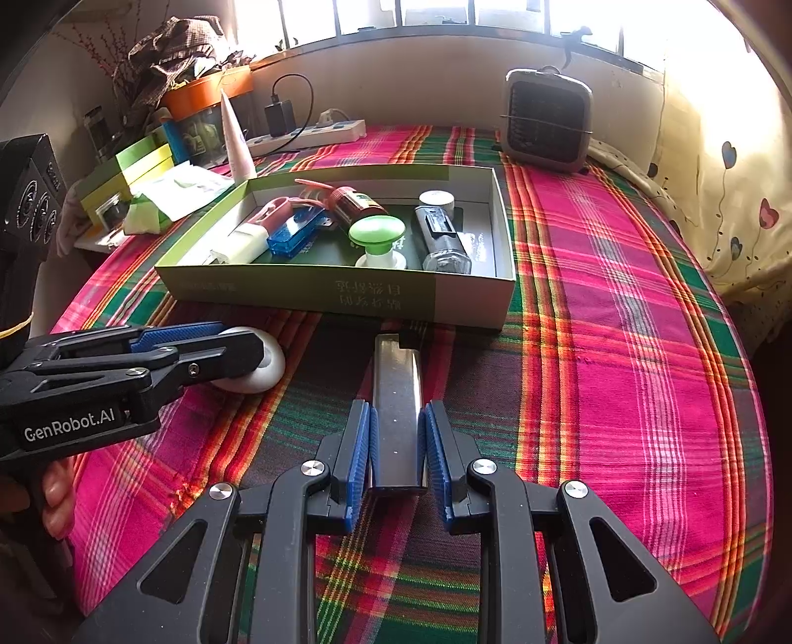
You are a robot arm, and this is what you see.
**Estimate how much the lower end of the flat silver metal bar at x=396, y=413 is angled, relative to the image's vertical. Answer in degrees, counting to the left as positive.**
0

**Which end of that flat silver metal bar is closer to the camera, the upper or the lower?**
The lower end.

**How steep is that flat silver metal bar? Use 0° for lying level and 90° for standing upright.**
3 degrees.

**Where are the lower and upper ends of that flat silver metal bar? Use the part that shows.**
x=396, y=492 and x=396, y=334

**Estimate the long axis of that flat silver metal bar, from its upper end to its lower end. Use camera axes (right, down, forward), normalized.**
[0.00, 0.72, -0.69]

